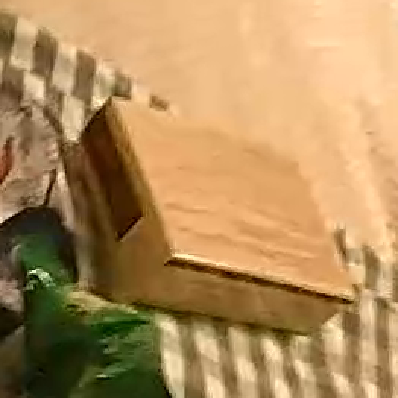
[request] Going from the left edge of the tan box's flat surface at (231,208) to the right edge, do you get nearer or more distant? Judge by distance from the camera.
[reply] More distant
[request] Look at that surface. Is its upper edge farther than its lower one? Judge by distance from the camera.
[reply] Yes
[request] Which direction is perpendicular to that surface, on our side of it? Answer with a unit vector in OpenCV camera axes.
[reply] [0.60, -0.58, -0.55]
